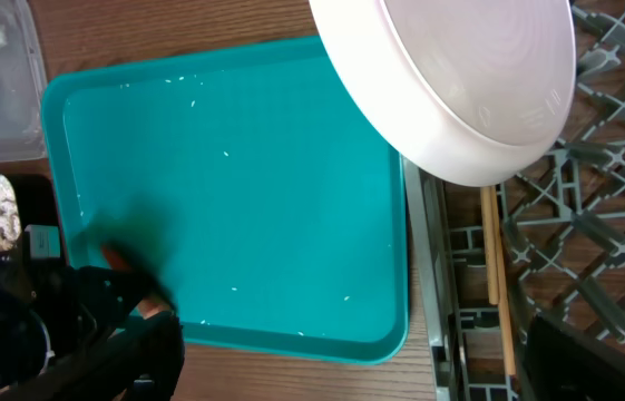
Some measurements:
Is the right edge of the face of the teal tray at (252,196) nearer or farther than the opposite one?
nearer
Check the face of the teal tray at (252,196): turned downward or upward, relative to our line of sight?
down
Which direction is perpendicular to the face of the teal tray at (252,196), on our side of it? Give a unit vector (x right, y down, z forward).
[-0.39, 0.18, -0.90]
